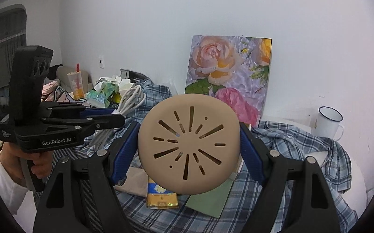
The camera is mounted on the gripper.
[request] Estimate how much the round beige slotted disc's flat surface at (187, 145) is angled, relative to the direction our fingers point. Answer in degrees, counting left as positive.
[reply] 7
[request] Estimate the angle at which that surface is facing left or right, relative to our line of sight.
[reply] 5° left
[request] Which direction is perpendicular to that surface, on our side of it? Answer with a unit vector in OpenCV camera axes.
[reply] [-0.09, -0.22, -0.97]
